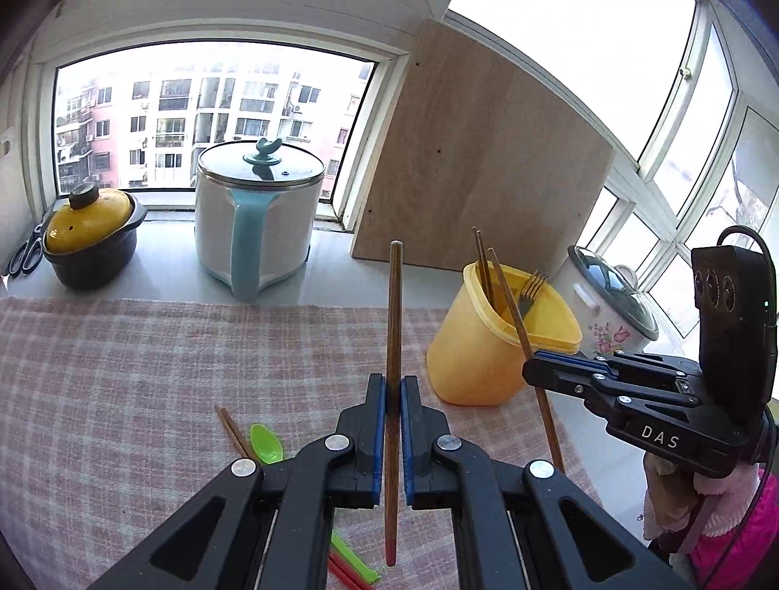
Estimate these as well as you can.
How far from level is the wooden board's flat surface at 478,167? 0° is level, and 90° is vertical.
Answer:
81°
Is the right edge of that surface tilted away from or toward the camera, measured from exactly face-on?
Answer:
away
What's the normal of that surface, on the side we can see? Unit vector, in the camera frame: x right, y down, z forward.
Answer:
(0.30, 0.57, -0.76)
